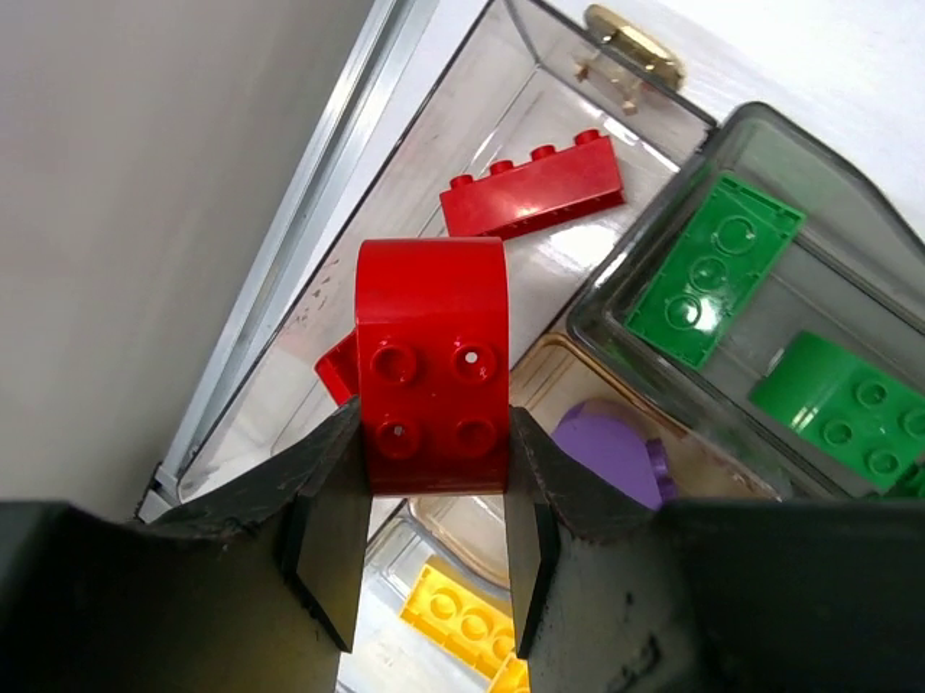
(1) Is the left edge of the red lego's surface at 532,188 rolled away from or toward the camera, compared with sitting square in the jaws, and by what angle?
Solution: away by 18 degrees
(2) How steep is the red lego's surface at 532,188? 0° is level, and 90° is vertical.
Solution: 1 degree
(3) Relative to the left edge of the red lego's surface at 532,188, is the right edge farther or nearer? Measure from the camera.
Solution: nearer
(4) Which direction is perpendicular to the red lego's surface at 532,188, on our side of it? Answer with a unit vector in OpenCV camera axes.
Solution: [-0.32, 0.10, -0.94]
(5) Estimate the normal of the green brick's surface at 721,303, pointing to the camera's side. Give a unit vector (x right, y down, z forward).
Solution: [-0.27, 0.07, -0.96]
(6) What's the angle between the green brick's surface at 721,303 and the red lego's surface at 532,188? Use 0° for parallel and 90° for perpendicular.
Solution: 3 degrees
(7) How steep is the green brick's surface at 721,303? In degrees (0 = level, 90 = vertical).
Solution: 2 degrees
